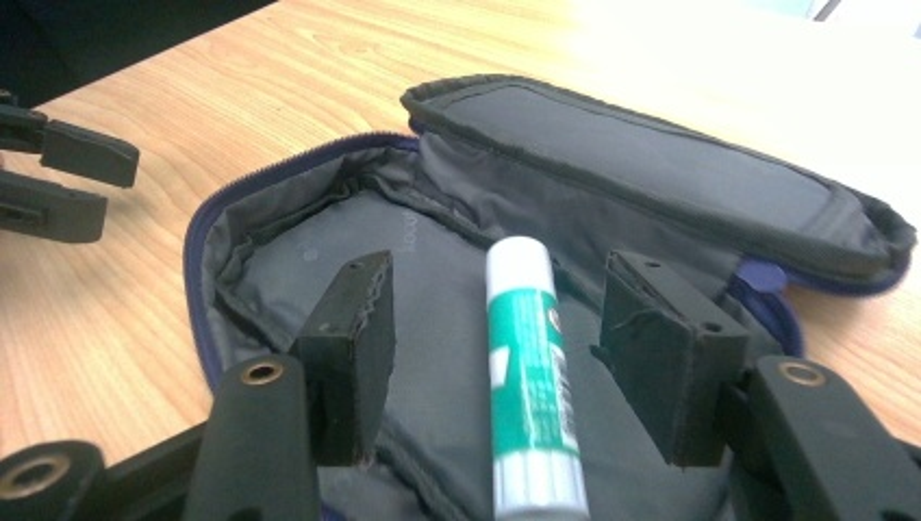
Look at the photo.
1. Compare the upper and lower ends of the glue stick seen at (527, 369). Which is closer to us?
The lower end.
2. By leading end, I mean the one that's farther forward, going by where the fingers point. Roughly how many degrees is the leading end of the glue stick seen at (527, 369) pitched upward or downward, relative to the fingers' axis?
Upward by 30 deg.
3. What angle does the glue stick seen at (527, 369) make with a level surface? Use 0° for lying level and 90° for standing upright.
2 deg.
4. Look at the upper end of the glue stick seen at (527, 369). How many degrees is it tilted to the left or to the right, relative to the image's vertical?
To the left by 3 deg.
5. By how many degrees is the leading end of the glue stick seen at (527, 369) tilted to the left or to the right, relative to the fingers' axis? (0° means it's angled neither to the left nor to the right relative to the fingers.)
To the right by 3 deg.
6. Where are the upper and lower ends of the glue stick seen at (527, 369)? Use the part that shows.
(519, 236) and (534, 520)
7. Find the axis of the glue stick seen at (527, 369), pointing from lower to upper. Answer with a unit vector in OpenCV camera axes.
(0.05, -0.74, 0.67)
